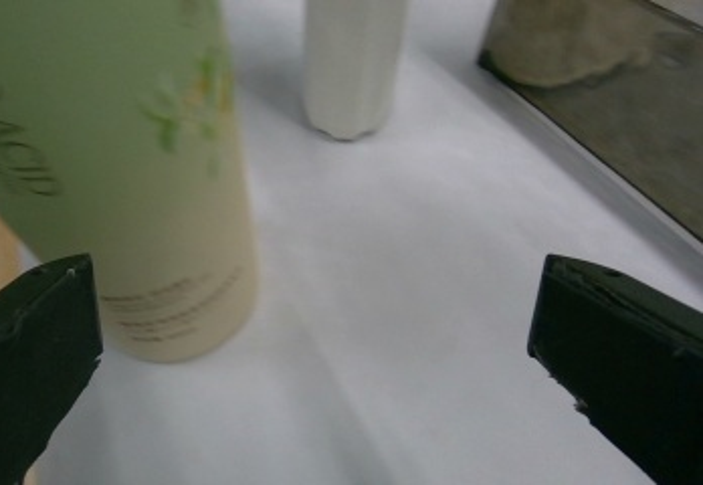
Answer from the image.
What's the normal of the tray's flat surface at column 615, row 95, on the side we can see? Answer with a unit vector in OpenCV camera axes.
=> x=-0.89, y=0.34, z=-0.31
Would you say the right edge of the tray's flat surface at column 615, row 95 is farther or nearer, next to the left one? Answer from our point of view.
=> nearer
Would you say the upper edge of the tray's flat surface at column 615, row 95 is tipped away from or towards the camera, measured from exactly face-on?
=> towards the camera
